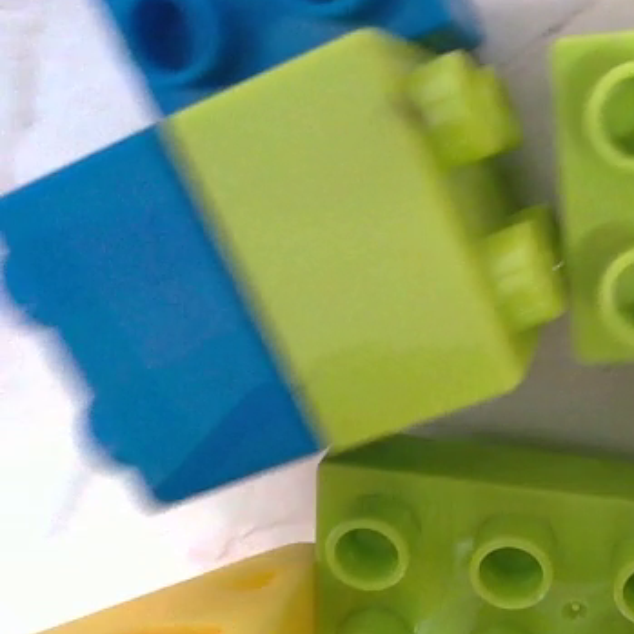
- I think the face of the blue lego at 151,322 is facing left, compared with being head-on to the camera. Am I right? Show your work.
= Normal (right, down, forward): (-0.38, 0.27, -0.89)
Result: yes
